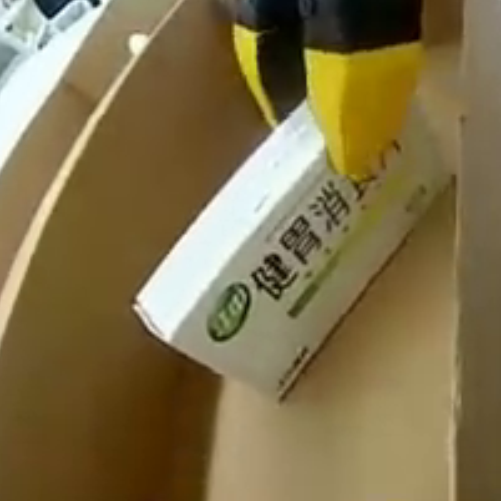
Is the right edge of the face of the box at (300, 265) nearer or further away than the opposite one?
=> Further away.
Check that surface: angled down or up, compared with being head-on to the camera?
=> Down.
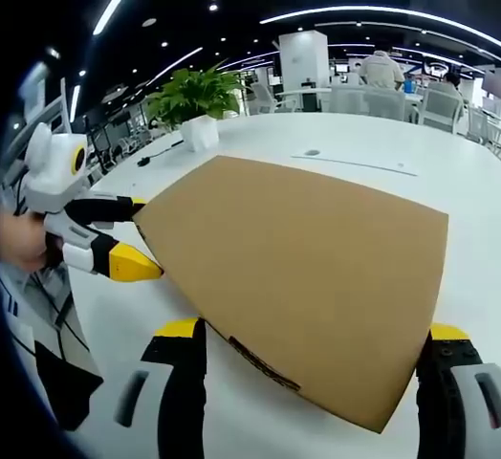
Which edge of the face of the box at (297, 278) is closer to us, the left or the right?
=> Right.
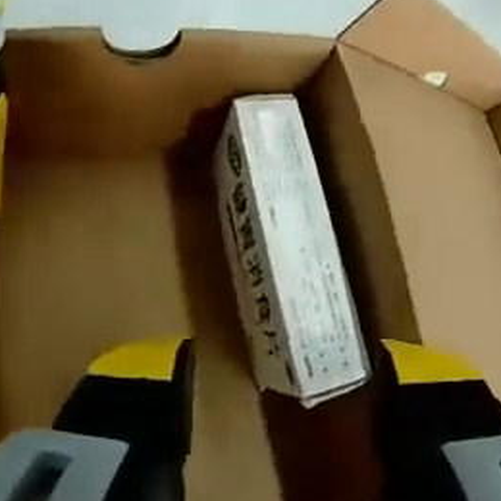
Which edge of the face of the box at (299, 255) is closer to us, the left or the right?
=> Left.
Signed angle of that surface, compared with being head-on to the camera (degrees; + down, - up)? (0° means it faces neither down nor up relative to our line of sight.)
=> -13
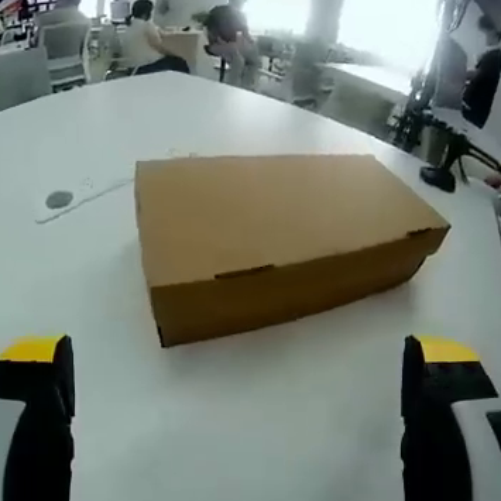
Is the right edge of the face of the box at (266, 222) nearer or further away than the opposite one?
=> Further away.
